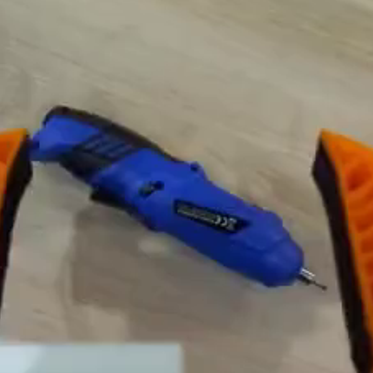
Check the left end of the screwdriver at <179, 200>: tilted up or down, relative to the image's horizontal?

Up

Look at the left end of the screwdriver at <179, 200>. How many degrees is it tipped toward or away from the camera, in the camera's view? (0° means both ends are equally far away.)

2 degrees toward

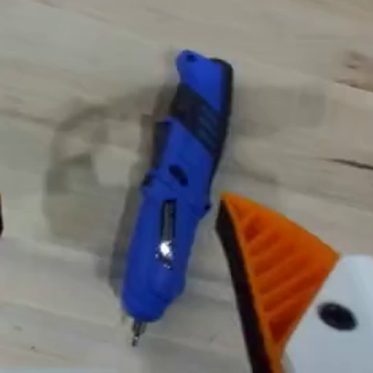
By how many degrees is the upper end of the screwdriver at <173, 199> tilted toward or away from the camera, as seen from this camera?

3 degrees toward

